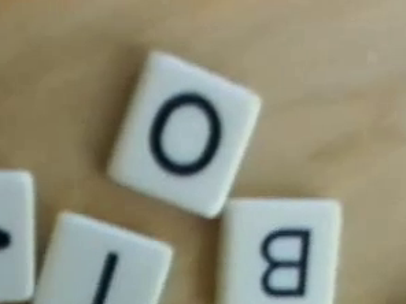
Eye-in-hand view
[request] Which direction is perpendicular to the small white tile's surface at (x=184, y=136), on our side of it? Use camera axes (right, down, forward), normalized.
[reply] (0.30, -0.01, -0.95)
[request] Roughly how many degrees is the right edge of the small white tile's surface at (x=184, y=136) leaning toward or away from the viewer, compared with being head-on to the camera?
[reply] Away from the viewer by 17°
